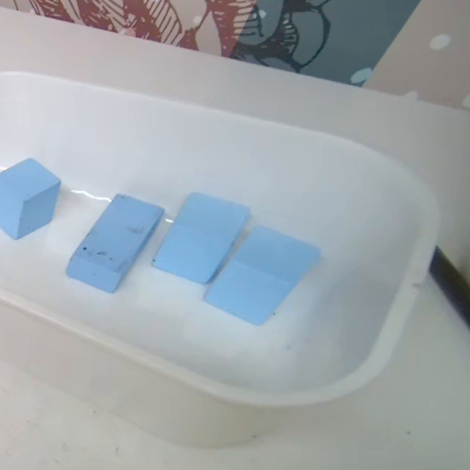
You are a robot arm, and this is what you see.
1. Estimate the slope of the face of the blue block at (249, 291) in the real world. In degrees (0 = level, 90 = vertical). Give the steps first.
Normal (right, down, forward): (-0.31, 0.48, -0.82)
Up: (0.35, -0.70, -0.62)
Result: 87°
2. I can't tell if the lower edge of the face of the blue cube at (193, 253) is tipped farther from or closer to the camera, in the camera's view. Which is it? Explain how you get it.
Normal (right, down, forward): (-0.24, 0.51, -0.83)
Result: Farther
